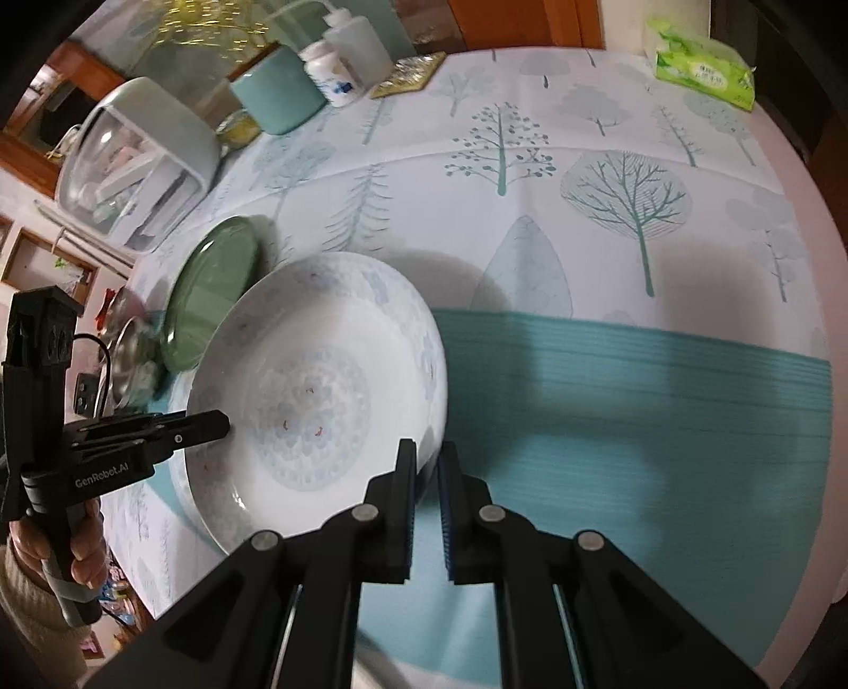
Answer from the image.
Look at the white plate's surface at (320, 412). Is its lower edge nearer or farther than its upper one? Nearer
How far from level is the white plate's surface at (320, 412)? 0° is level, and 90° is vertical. 2 degrees
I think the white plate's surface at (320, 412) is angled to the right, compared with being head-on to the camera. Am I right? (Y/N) N
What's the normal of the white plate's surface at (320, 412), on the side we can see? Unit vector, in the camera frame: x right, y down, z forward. [-0.34, -0.33, -0.88]
